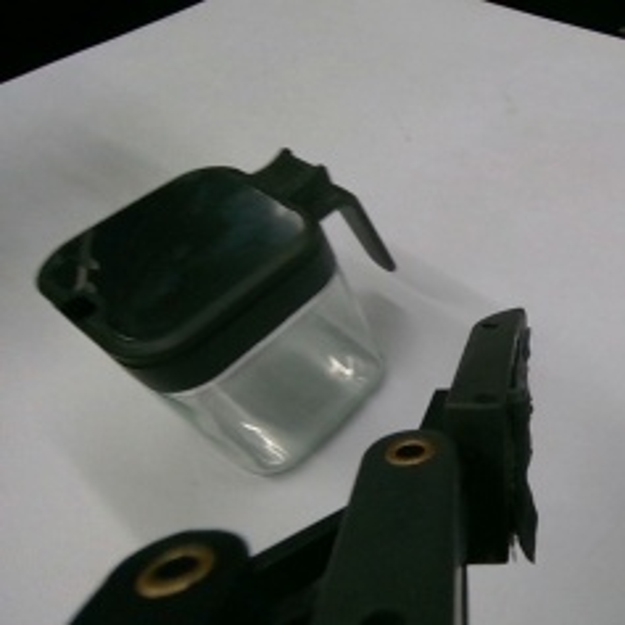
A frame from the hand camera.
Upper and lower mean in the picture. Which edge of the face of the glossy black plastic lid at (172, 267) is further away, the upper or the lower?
The upper edge
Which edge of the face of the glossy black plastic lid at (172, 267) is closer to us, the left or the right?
The right edge
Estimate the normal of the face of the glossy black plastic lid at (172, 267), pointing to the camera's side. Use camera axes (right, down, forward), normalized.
[-0.34, -0.59, -0.73]
